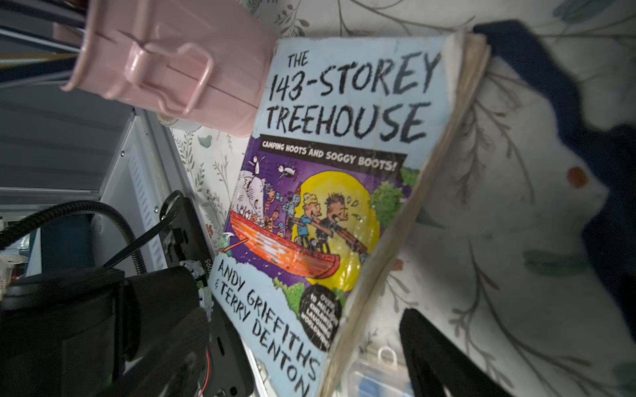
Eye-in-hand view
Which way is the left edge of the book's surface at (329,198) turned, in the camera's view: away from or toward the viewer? Away
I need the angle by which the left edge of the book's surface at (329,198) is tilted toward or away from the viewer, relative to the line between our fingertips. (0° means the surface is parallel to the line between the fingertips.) 41° away
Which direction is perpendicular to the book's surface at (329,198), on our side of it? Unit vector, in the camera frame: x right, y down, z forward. (-0.61, -0.05, -0.79)
